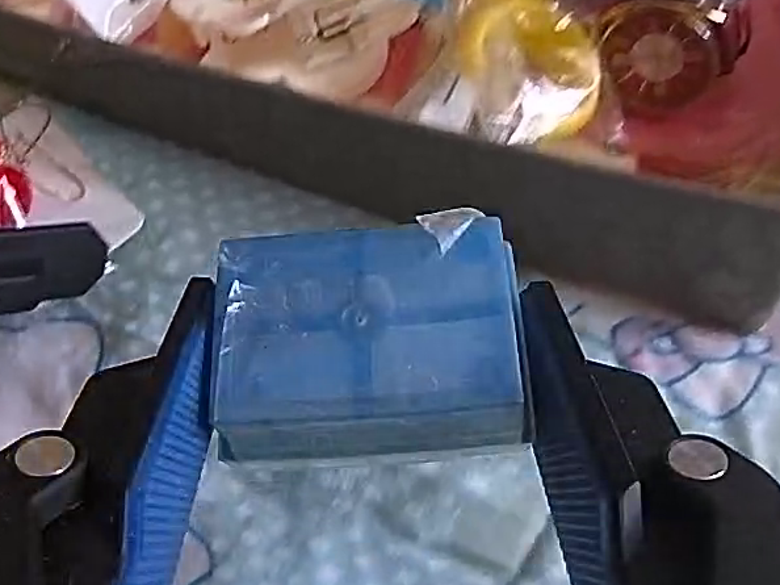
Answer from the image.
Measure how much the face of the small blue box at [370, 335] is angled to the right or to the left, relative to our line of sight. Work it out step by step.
Normal (right, down, forward): [-0.07, -0.39, -0.92]
Result: 6 deg to the left

